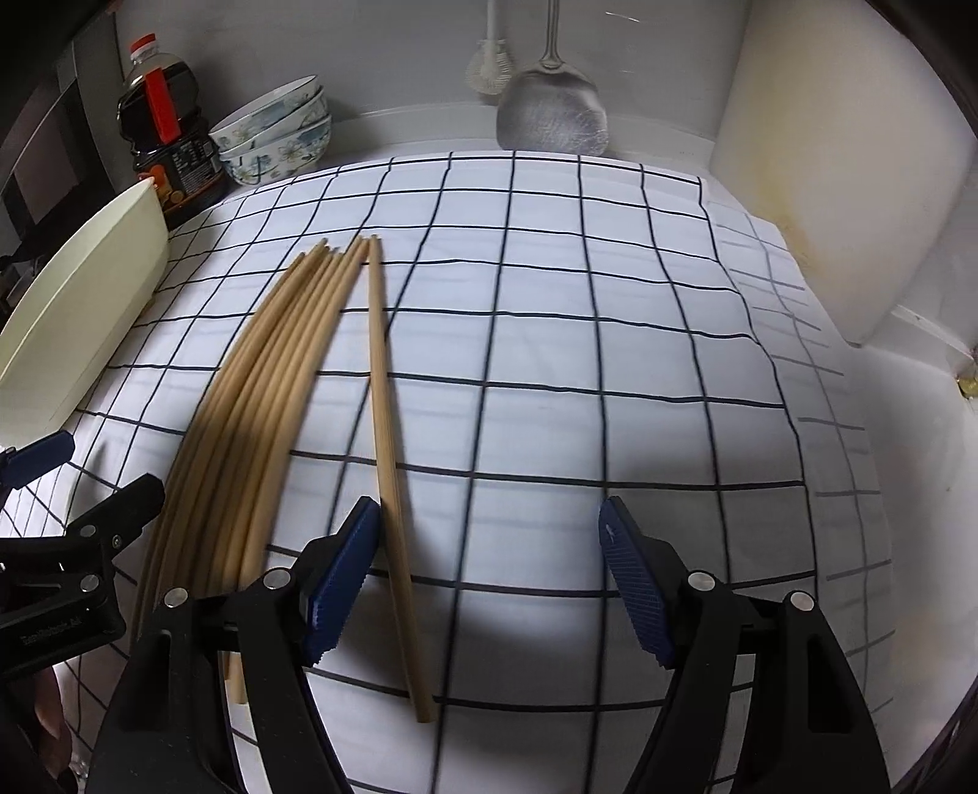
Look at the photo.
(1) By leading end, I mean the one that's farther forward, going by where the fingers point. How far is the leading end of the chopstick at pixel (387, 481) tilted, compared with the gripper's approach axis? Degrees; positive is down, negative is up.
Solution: -44
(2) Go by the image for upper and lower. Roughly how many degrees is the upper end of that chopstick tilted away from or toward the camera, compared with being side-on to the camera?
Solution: away by 37 deg
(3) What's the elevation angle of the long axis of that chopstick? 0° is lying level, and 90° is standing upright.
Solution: 1 deg
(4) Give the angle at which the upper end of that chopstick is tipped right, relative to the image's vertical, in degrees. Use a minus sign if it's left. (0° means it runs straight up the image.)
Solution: -6
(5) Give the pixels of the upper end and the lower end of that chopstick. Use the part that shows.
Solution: (378, 235) and (428, 722)
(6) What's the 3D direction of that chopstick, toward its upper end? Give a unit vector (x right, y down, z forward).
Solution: (-0.21, -0.81, 0.55)
